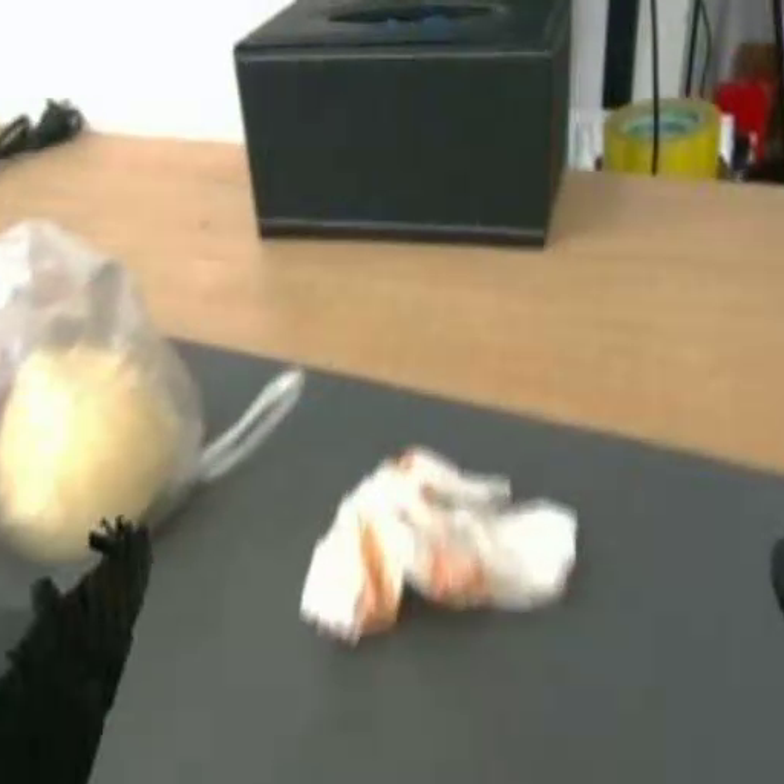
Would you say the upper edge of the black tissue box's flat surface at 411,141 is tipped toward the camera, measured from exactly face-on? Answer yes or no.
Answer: Yes
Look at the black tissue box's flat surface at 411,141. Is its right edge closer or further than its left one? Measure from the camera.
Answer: Closer
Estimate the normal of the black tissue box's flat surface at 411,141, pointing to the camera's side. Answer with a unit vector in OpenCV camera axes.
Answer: (-0.28, 0.50, -0.82)
